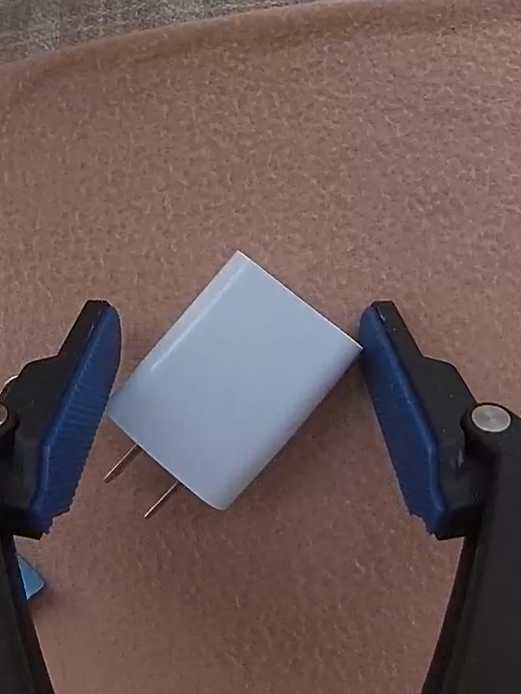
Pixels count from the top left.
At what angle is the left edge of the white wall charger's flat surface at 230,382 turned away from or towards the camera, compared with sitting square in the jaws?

7° away.

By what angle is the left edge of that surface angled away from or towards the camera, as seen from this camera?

8° away.

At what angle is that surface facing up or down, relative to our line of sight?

3° down.

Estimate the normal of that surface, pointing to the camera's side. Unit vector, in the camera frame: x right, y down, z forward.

x=-0.08, y=-0.01, z=-1.00

